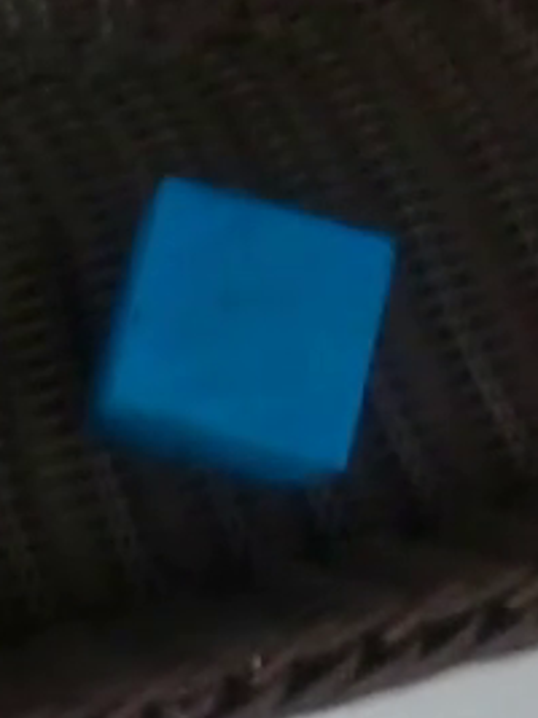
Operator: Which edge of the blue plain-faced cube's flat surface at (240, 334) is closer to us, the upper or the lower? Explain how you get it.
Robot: Normal (right, down, forward): x=0.22, y=-0.21, z=-0.95
Result: lower
